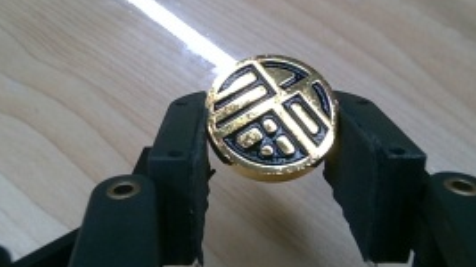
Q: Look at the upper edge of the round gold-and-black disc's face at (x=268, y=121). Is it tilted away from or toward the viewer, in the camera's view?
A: Away
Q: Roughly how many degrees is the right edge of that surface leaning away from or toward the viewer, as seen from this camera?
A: 2° toward
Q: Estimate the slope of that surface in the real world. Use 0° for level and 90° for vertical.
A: 4°
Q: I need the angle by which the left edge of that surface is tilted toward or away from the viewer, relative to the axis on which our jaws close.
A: 7° away
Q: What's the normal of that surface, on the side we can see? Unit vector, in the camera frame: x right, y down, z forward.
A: x=-0.10, y=-0.39, z=-0.92
